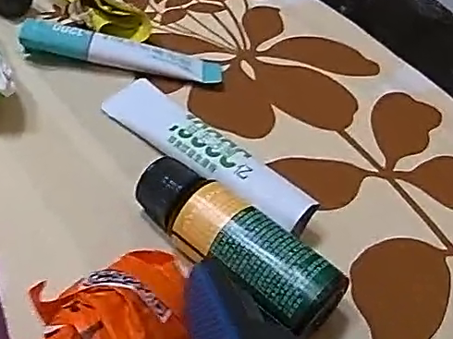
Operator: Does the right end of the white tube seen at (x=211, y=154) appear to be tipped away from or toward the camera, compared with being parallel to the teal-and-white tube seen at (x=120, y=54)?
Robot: toward the camera
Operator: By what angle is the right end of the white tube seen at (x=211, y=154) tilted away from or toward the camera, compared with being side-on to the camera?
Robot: toward the camera by 36 deg
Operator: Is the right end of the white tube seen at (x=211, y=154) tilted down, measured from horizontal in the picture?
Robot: yep
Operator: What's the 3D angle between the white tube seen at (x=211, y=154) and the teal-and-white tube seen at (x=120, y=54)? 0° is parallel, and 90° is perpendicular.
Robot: 47 deg
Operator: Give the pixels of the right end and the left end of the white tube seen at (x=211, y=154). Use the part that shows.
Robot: (x=311, y=220) and (x=110, y=91)
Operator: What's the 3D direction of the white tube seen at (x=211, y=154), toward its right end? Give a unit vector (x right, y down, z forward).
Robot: [0.72, 0.46, -0.53]
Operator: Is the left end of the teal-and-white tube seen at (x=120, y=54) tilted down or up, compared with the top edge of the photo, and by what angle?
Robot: up by 13 deg
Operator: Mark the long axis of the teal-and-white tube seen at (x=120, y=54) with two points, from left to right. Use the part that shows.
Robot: (x=16, y=32) and (x=222, y=78)
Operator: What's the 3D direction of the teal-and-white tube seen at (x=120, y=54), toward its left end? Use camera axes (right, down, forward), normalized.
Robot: [-0.96, -0.23, -0.19]
